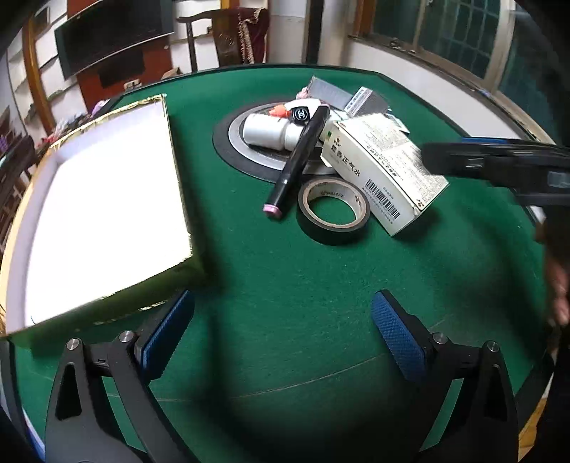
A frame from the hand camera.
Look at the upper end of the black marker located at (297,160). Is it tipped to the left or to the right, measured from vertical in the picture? to the right
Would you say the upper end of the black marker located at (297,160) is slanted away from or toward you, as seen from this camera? away from me
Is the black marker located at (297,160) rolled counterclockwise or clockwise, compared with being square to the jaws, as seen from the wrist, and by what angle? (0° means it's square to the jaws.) clockwise by 28 degrees
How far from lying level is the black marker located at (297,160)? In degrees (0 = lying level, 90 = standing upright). 17 degrees
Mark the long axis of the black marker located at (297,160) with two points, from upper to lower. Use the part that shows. (327,106) and (268,216)
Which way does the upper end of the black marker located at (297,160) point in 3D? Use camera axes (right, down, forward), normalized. x=0.41, y=-0.86, z=0.29
